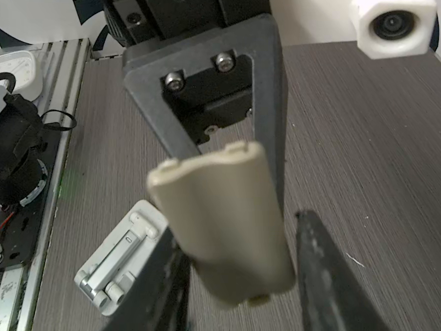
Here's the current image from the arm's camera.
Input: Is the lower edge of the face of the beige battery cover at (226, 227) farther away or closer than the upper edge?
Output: farther away
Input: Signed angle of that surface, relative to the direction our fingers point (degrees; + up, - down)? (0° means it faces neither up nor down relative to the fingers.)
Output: 1
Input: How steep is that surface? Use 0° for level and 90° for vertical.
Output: 78 deg
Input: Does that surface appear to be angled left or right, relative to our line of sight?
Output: right
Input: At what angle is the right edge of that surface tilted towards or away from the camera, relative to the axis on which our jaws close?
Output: 7 deg away from the camera
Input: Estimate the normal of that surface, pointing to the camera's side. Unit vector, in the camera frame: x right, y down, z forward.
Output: [0.07, 0.71, -0.70]
